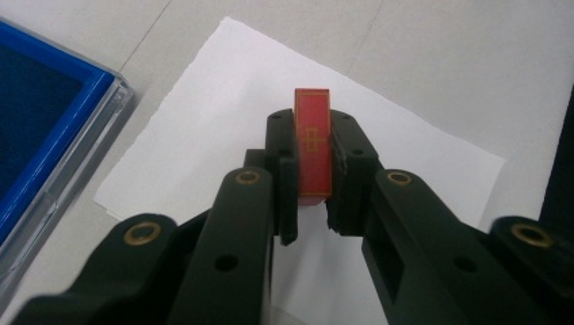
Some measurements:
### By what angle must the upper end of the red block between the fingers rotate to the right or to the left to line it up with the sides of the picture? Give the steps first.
Ends: upper [309, 87]; lower [318, 197]
Result: Turn it right by 4°.

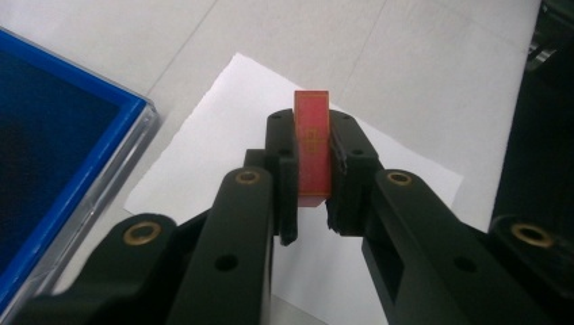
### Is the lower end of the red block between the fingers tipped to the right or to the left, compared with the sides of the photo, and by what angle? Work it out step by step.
Ends: lower [316, 206]; upper [310, 90]
Result: Right by 3°.

